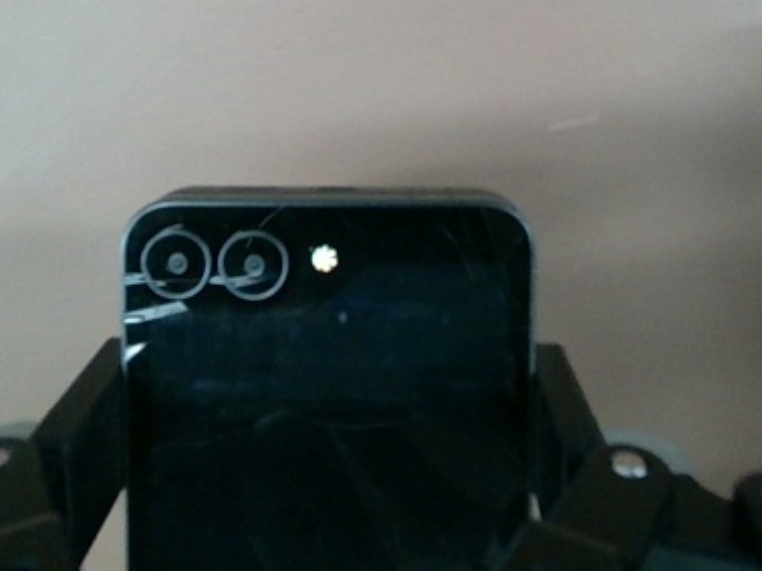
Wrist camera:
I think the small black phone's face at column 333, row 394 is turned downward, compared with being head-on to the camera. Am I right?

Yes

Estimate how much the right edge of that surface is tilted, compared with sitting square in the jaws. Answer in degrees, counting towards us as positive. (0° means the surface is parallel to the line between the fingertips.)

-1

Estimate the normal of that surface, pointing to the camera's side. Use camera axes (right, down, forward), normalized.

(0.02, 0.26, -0.97)

